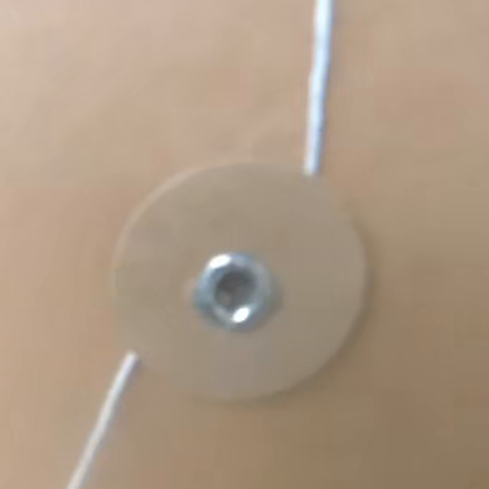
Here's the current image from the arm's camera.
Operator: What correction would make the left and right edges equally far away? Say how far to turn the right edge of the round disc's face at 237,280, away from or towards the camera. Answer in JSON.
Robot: {"turn": "towards", "degrees": 1}
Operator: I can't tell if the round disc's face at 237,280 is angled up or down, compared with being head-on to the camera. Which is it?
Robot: Down.
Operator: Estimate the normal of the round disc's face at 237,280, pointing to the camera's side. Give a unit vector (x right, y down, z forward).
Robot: (0.02, 0.25, -0.97)
